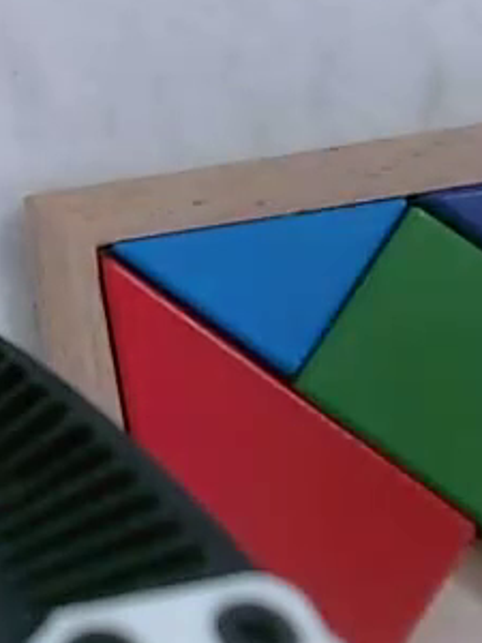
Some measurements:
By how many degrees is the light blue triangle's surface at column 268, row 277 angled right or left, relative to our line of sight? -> 16° right
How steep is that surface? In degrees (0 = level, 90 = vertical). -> 1°
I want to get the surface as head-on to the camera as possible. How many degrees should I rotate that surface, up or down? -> turn it 4° down
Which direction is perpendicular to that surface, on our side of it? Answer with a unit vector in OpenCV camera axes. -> (0.25, -0.02, -0.97)
